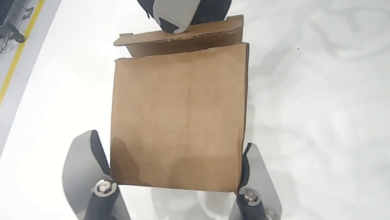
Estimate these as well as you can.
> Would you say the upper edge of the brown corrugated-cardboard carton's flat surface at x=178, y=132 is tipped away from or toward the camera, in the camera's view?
away
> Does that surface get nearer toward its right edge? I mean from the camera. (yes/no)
yes
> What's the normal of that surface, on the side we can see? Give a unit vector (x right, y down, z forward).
[-0.18, -0.41, -0.90]
